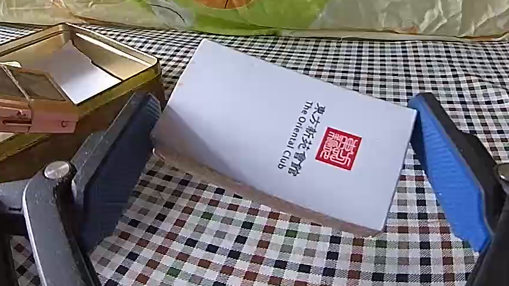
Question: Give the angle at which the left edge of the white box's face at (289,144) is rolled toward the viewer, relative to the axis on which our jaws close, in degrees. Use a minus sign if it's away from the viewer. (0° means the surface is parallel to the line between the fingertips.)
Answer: -2

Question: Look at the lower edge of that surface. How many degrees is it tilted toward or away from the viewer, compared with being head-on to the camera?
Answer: toward by 17 deg

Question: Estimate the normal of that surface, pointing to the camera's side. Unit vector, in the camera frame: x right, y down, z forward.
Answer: (-0.09, -0.30, -0.95)

